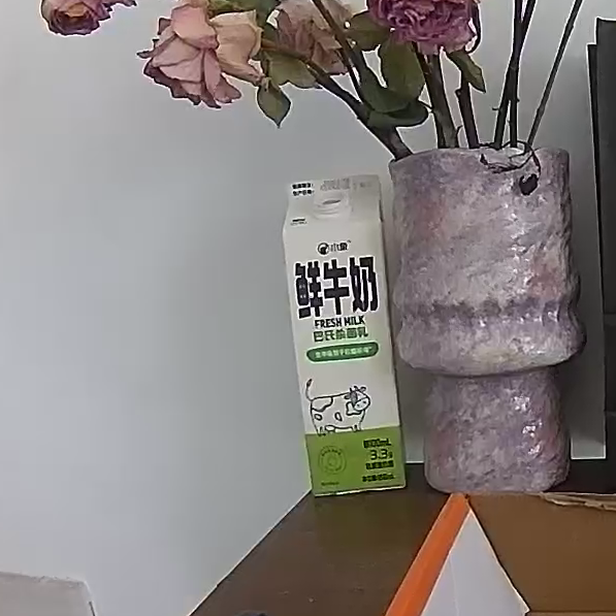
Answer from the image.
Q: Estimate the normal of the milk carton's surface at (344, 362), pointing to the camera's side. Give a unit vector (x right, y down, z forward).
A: [-0.15, 0.09, -0.98]
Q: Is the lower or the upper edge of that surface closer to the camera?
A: Upper.
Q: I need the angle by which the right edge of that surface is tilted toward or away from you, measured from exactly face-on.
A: Toward by 6 deg.
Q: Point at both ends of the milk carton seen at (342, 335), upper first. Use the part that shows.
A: (328, 179) and (360, 491)
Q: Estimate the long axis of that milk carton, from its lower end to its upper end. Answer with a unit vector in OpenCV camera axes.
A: [-0.11, -0.99, -0.07]
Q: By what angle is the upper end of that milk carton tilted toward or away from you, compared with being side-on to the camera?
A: Toward by 7 deg.
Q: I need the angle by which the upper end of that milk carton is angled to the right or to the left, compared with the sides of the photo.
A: Left by 6 deg.
